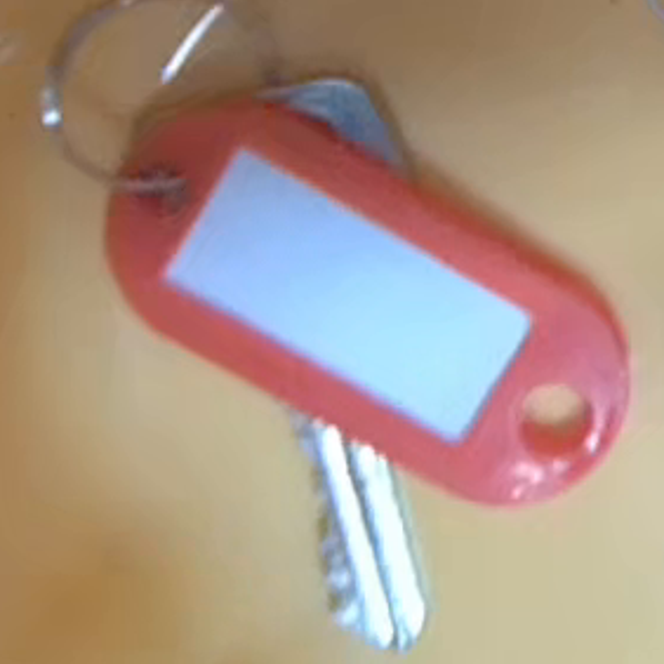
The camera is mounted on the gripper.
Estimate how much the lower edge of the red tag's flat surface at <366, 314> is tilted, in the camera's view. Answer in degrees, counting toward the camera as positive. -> -23
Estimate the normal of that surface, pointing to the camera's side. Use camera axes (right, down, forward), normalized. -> x=-0.23, y=0.39, z=-0.89
